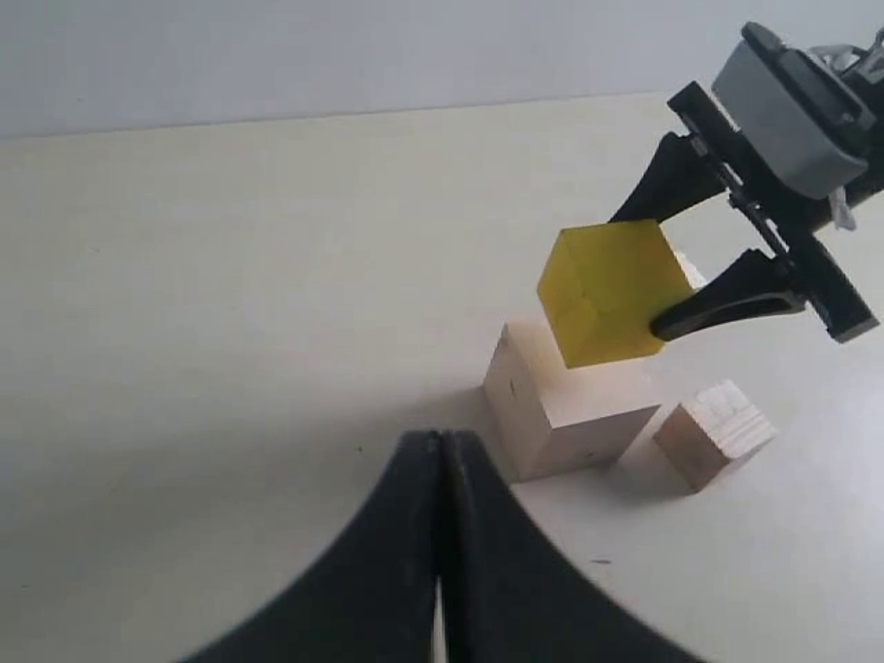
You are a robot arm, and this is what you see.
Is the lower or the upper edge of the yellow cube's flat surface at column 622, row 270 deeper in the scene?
The upper edge

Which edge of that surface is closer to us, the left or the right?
The left edge

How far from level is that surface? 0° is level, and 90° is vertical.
9°

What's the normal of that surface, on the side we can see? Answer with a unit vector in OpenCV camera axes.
[0.09, -0.48, -0.87]

